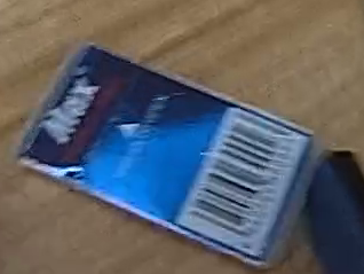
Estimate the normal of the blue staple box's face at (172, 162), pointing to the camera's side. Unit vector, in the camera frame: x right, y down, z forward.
[0.02, -0.35, -0.94]

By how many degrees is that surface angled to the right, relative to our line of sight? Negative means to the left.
1

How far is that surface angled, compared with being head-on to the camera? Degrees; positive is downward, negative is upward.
-19

